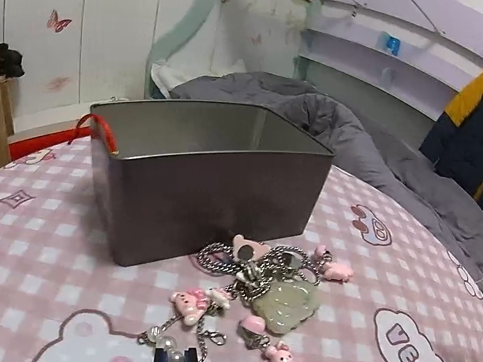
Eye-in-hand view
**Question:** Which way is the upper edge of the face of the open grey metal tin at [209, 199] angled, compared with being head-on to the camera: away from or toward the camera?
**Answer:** Toward.

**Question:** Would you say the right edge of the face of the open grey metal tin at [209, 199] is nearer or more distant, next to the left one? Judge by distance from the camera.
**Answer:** More distant.

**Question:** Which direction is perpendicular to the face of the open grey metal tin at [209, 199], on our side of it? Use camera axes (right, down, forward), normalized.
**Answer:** (0.48, 0.52, -0.70)

